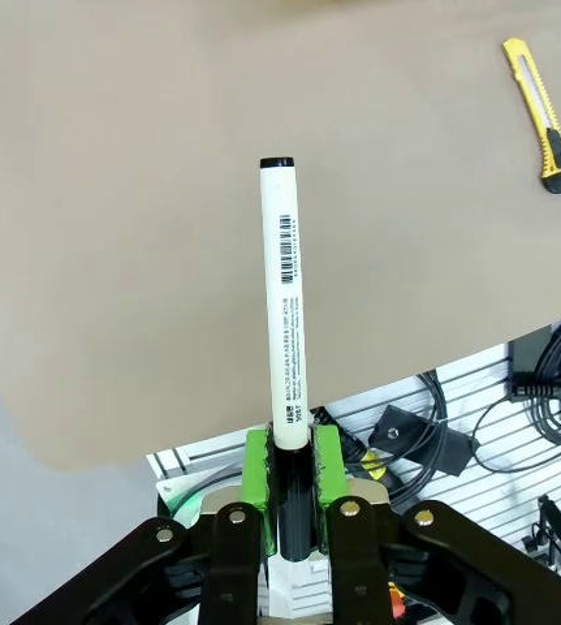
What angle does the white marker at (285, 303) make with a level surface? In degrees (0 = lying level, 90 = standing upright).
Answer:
1°
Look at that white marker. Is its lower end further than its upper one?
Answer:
Yes
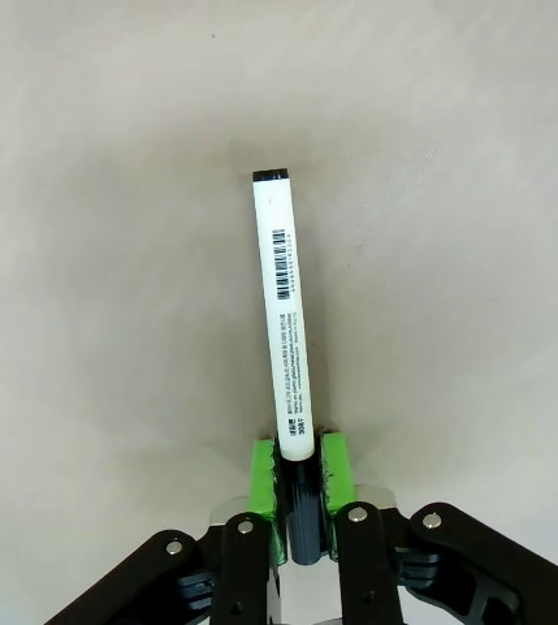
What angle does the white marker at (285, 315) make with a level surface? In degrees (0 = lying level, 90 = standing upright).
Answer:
11°
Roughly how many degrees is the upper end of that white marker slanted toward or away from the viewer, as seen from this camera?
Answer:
Toward by 7°
